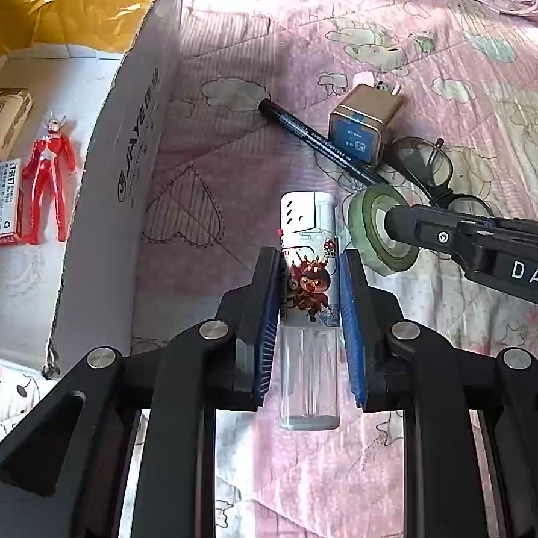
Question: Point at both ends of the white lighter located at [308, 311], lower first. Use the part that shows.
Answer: [303, 430] and [312, 191]

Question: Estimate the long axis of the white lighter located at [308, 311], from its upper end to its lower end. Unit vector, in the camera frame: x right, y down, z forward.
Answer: x=-0.07, y=0.98, z=-0.19

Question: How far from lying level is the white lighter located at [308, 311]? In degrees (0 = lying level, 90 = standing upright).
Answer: 9°.

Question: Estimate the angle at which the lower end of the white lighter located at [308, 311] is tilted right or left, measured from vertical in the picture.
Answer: 2° left.

